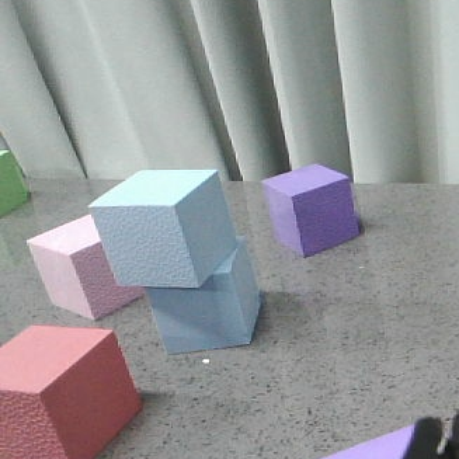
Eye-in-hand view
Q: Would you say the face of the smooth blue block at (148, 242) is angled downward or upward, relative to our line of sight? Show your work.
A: Normal (right, down, forward): x=-0.42, y=0.46, z=-0.79
Result: down
